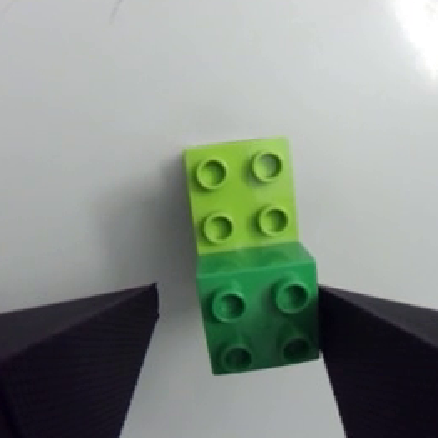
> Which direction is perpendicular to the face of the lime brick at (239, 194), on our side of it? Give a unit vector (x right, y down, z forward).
(0.04, 0.13, -0.99)
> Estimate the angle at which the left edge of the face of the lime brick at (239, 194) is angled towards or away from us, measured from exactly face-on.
6° towards us
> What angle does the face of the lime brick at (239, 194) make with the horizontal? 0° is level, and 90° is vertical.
4°
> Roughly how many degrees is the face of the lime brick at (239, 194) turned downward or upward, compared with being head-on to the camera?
4° downward
